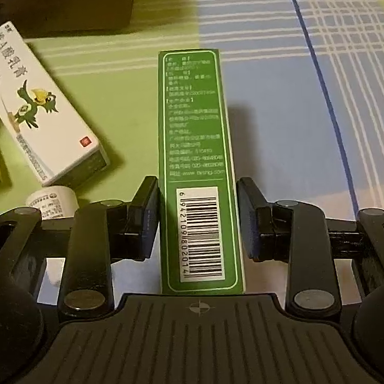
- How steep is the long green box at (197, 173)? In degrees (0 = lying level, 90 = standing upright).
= 2°.
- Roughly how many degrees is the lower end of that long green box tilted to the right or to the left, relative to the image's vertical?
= 4° to the right.
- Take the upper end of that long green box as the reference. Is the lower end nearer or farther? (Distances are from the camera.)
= Nearer.
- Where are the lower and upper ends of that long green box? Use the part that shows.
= (205, 296) and (190, 49)
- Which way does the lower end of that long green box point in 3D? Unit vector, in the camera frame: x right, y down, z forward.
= x=0.05, y=0.95, z=-0.30
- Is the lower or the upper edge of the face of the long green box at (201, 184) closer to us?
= The lower edge.
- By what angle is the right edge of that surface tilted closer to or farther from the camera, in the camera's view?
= 0°.
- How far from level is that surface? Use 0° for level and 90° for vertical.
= 1°.
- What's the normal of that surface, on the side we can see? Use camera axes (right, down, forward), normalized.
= x=-0.03, y=-0.30, z=-0.95
